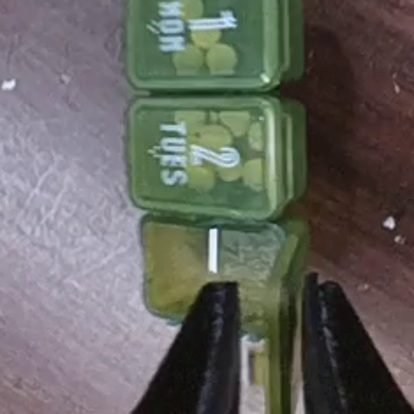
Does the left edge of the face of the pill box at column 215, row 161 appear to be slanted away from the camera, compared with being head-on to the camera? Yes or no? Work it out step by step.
Normal (right, down, forward): (-0.41, 0.11, -0.91)
Result: yes
